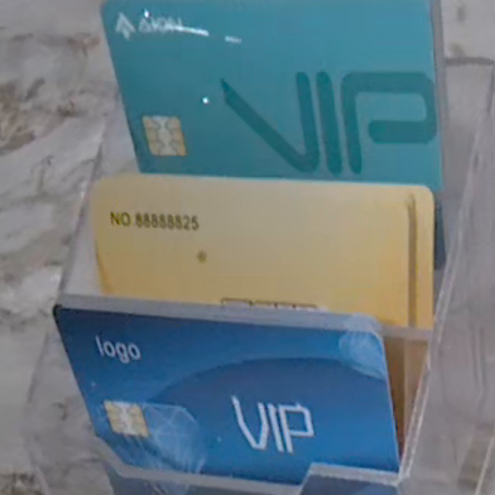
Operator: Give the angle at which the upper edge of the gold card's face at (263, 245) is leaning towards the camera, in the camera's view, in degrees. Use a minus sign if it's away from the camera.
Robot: -7
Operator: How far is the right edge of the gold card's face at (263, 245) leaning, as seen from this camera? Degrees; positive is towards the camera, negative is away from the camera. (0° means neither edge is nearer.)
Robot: 29
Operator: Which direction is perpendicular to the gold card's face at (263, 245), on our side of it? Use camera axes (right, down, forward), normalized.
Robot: [-0.49, -0.11, -0.87]
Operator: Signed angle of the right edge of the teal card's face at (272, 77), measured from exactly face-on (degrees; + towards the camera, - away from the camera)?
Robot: 27
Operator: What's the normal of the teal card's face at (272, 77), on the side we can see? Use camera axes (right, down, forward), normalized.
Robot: [-0.48, 0.12, -0.87]
